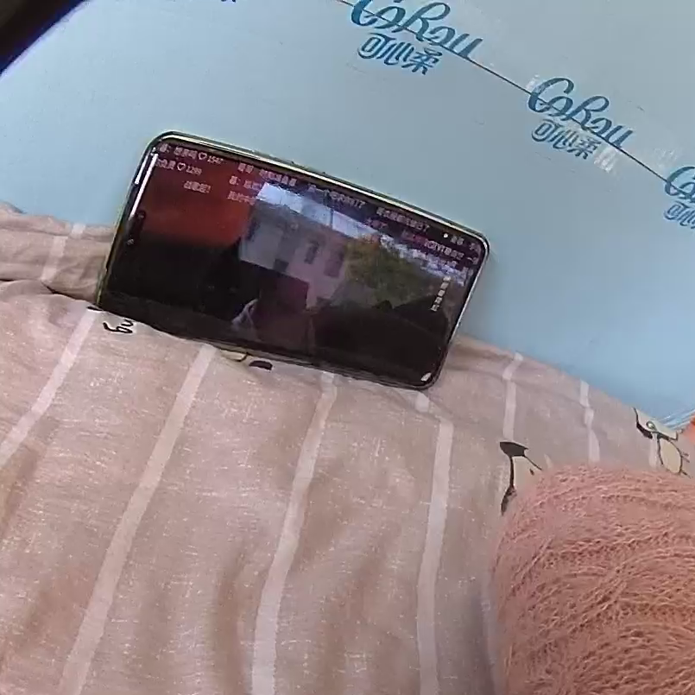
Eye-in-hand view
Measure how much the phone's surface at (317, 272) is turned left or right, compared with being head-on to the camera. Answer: 13 deg right
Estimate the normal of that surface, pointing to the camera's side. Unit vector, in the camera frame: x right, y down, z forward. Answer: [0.28, 0.14, -0.95]
